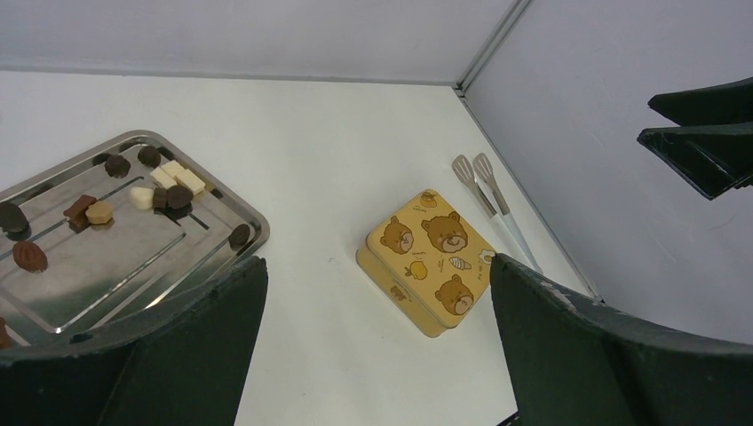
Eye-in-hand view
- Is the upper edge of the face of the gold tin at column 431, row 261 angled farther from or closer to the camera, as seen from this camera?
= Farther from the camera
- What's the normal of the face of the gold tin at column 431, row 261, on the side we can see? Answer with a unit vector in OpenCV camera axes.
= (0.37, -0.54, -0.76)
